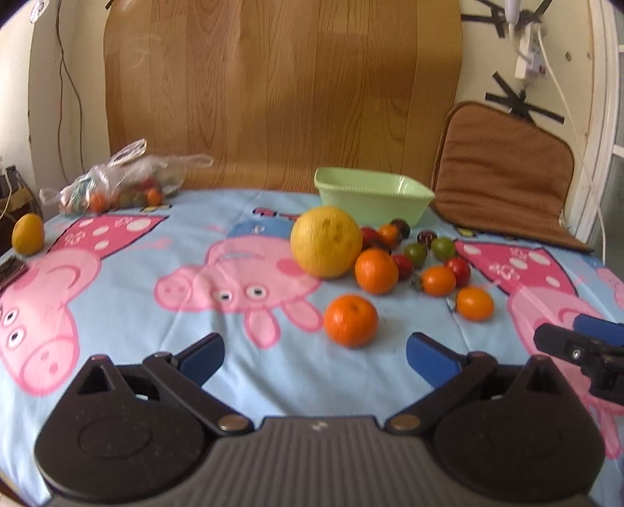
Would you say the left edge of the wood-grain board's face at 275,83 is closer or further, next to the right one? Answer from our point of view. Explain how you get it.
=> Normal (right, down, forward): x=-0.11, y=0.54, z=-0.84
Result: Further
